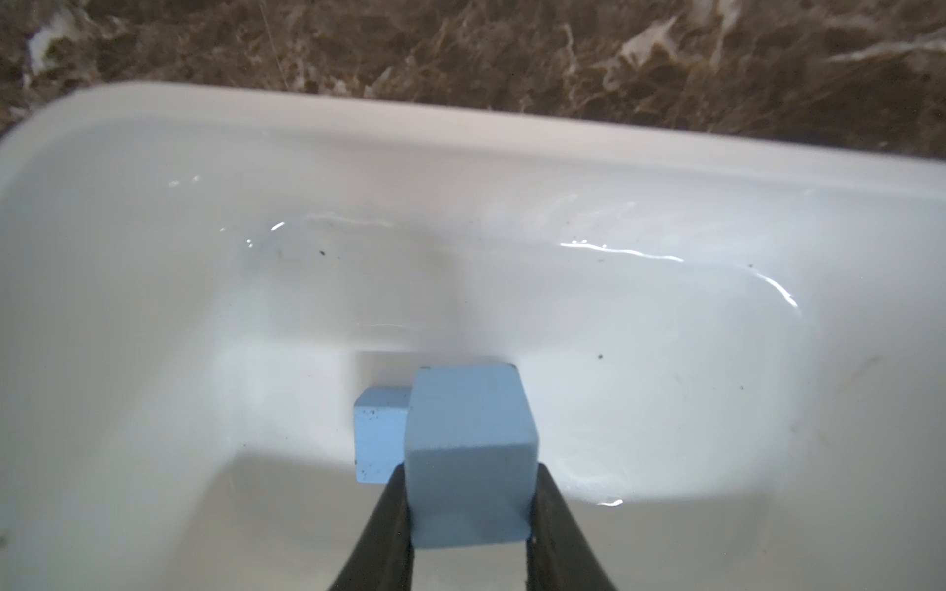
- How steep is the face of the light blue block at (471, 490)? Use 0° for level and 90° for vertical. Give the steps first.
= Normal (right, down, forward): x=0.07, y=0.31, z=-0.95
Up: x=-0.03, y=0.12, z=-0.99
Result: 13°.
